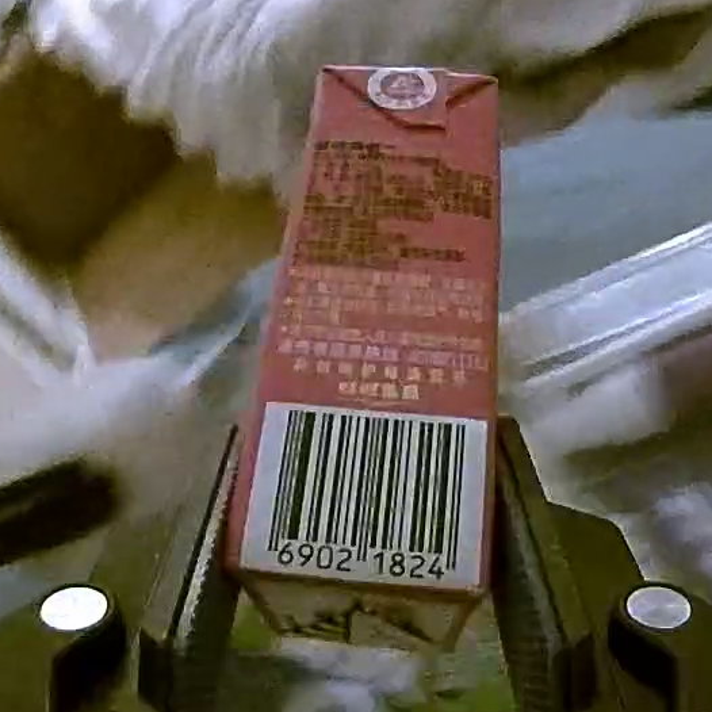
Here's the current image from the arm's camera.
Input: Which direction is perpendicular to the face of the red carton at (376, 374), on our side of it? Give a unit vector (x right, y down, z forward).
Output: [-0.01, -0.46, -0.89]
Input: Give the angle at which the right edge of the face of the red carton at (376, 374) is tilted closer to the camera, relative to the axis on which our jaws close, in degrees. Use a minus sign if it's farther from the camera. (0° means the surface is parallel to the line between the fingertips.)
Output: 1
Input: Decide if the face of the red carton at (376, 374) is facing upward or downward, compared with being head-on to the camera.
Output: Up
